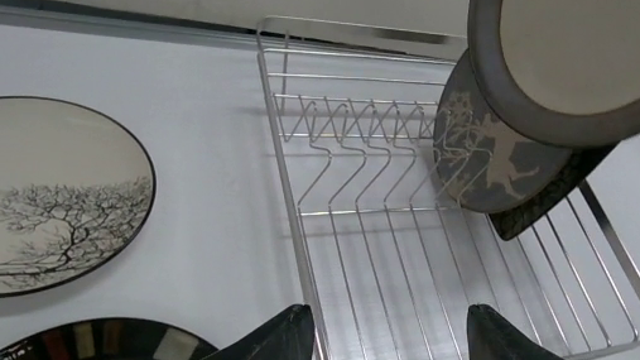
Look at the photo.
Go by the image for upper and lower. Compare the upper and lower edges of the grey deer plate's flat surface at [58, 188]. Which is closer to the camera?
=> the lower edge
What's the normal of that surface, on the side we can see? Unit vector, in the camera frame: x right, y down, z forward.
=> x=0.14, y=-0.64, z=-0.75
